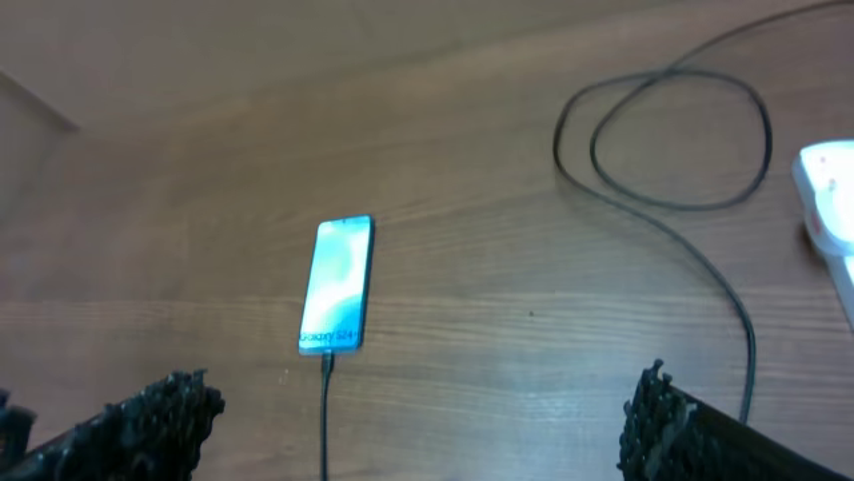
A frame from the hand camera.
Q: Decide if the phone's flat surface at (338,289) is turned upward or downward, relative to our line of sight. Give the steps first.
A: Normal (right, down, forward): (-0.34, -0.44, -0.83)
Result: Upward
